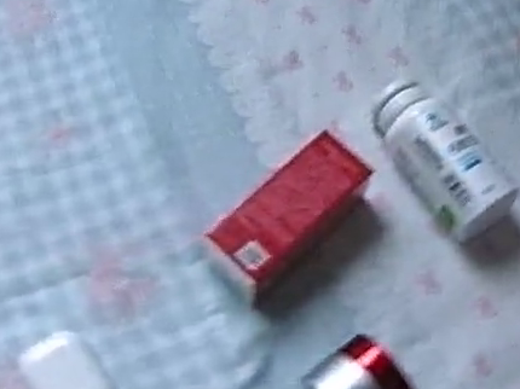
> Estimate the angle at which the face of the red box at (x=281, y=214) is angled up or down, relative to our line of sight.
up by 23 deg
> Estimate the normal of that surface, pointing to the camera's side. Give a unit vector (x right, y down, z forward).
x=0.07, y=-0.42, z=-0.90
